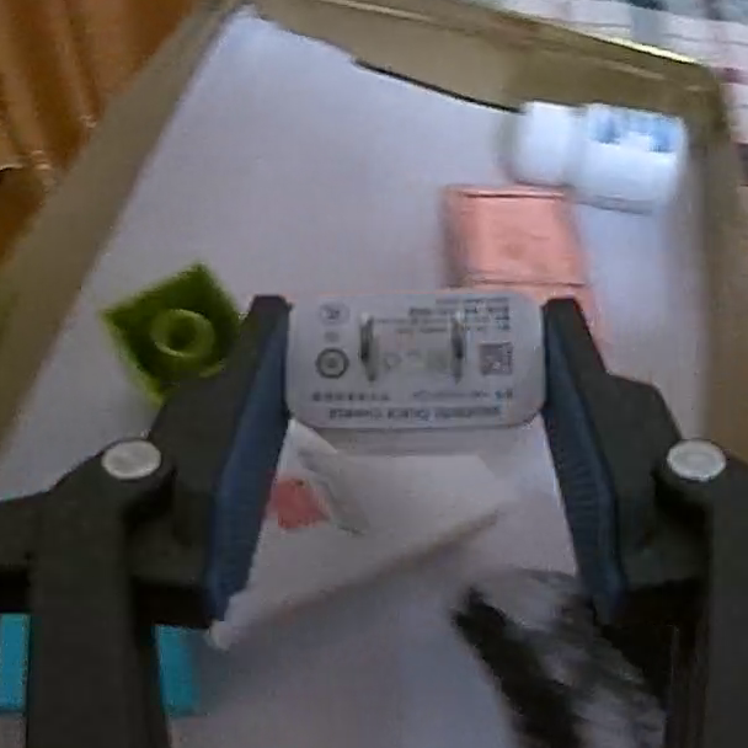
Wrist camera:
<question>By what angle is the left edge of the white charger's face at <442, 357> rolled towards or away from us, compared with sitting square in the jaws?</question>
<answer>towards by 1°</answer>
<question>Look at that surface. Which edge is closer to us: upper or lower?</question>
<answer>lower</answer>
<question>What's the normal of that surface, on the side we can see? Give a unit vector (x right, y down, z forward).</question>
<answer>x=-0.01, y=-0.28, z=-0.96</answer>
